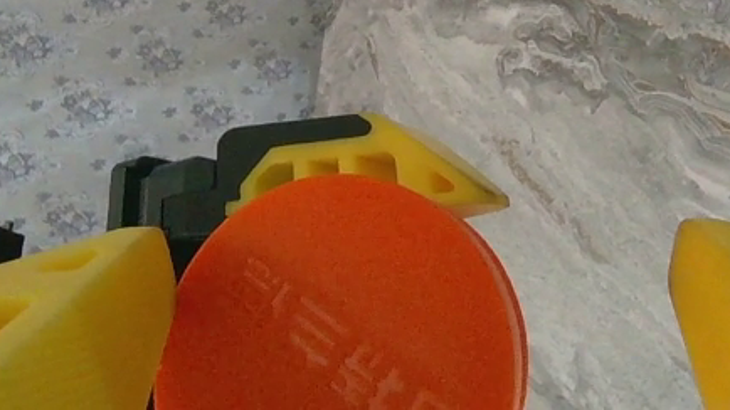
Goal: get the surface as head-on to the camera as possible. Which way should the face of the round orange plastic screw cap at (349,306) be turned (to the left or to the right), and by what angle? turn it 16 deg right
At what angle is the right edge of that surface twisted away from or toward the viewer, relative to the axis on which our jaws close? 10 deg toward
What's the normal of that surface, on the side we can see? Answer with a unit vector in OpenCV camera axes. x=-0.26, y=-0.09, z=-0.96
